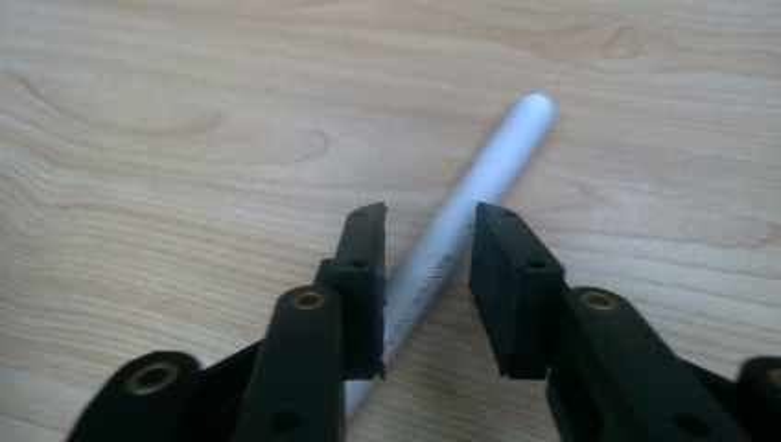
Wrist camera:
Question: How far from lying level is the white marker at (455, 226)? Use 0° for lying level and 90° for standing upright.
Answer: 2°

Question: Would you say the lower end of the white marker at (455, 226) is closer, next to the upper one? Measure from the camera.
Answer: yep

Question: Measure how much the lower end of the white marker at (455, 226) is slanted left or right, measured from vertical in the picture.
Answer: 34° left

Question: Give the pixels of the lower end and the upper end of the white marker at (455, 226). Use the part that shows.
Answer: (370, 350) and (543, 94)

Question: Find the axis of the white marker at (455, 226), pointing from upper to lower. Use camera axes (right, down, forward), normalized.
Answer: (-0.57, 0.80, -0.17)

